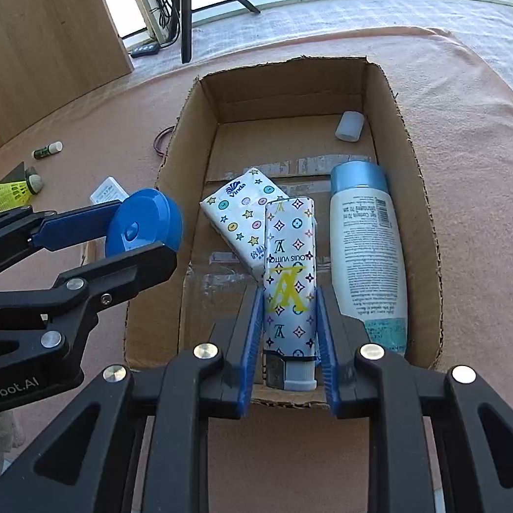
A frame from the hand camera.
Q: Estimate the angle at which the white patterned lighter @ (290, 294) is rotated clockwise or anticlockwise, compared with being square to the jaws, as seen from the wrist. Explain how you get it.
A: Ends: upper (292, 197); lower (287, 390)
Axis, lower to upper (right, down, forward): x=0.06, y=-0.96, z=0.26
Fingers: x=0.10, y=-0.37, z=0.92
Result: 2° clockwise
